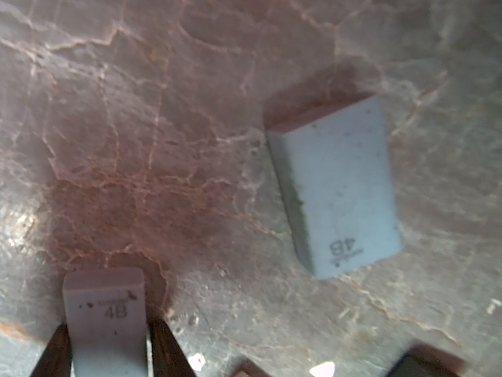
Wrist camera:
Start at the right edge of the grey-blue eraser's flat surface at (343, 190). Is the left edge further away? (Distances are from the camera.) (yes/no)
No.
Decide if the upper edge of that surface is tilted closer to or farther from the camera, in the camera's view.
Closer.
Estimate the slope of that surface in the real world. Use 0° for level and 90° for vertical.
1 degree.
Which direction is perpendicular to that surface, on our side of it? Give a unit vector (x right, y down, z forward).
x=0.43, y=0.30, z=-0.85
